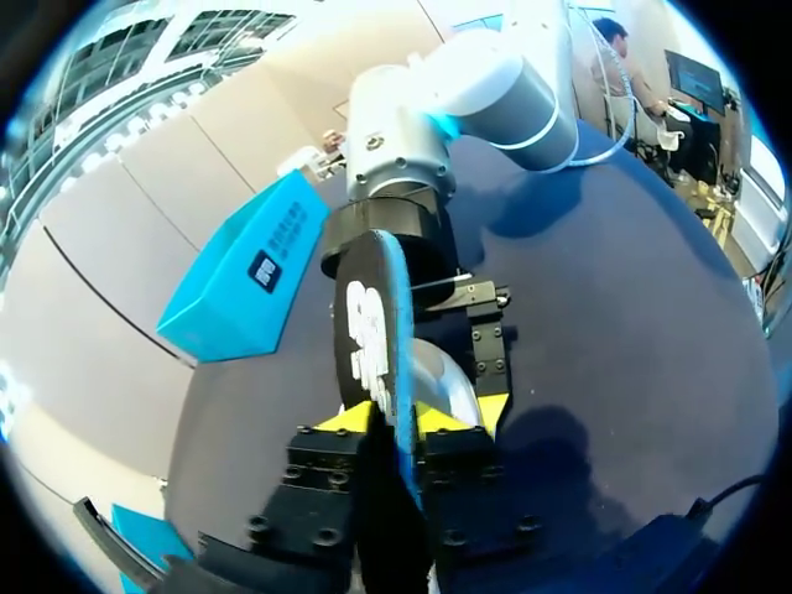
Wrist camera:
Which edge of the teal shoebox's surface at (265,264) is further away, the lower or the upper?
Upper.
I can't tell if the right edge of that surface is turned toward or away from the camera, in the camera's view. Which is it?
Away.
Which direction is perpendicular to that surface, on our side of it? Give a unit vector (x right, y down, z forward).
(0.89, -0.22, -0.39)
